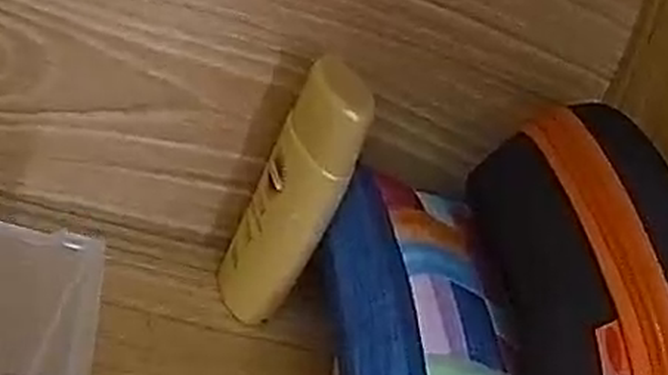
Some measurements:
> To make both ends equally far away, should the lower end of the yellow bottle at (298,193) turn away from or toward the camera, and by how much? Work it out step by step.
Ends: lower (237,318); upper (351,64)
Axis, upper to lower (right, down, forward): (-0.40, 0.79, 0.46)
Result: Turn it toward the camera by 29 degrees.
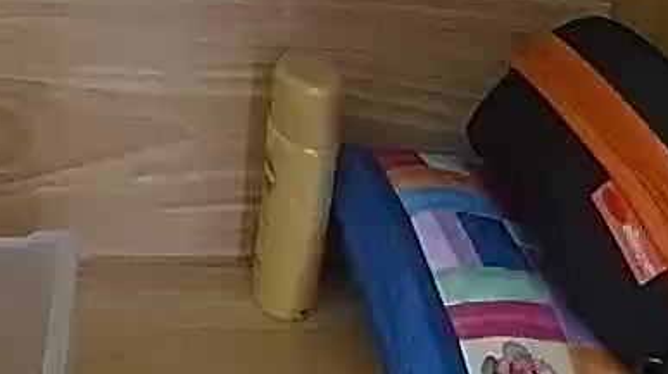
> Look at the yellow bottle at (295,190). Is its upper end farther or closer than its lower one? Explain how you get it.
Ends: upper (307,57); lower (278,322)
Axis, lower to upper (right, down, forward): (0.12, -0.90, -0.43)
Result: Closer.
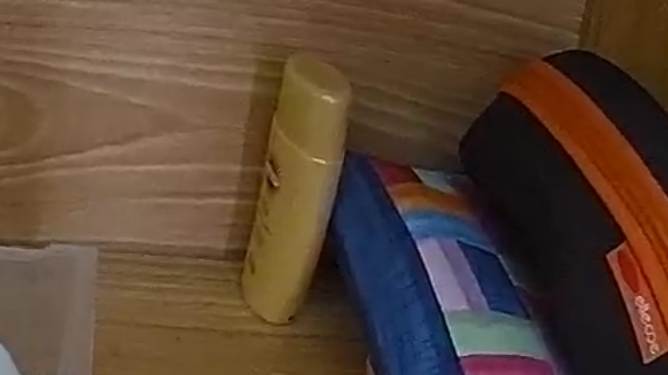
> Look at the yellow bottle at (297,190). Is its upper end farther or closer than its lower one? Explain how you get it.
Ends: upper (322,60); lower (264,319)
Axis, lower to upper (right, down, forward): (0.25, -0.85, -0.46)
Result: Closer.
